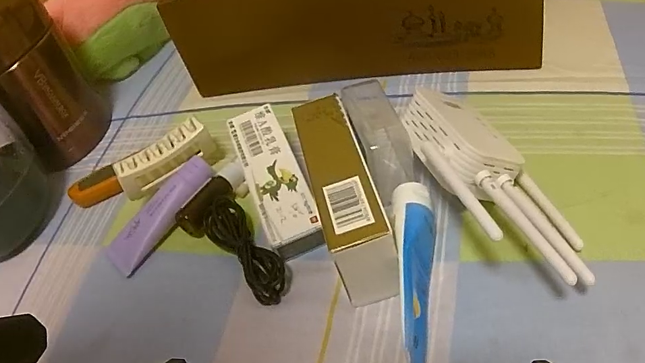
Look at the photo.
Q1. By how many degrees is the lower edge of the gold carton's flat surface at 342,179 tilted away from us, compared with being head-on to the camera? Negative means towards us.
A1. -45

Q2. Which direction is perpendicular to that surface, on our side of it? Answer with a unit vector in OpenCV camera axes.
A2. x=-0.27, y=-0.69, z=-0.67

